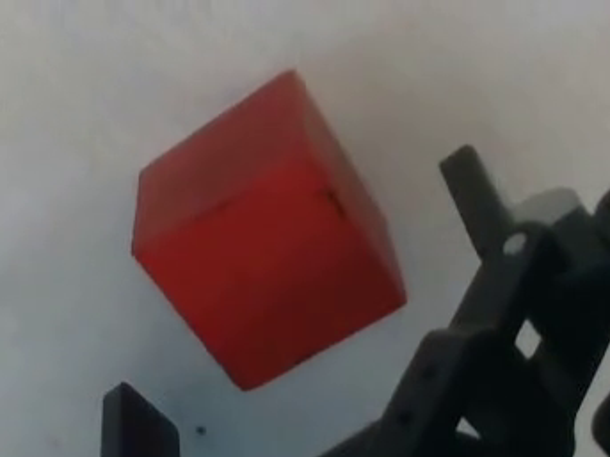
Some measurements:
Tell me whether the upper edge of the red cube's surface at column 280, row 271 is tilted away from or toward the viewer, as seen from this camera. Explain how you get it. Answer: Normal (right, down, forward): (0.07, 0.48, -0.88)
Result: toward
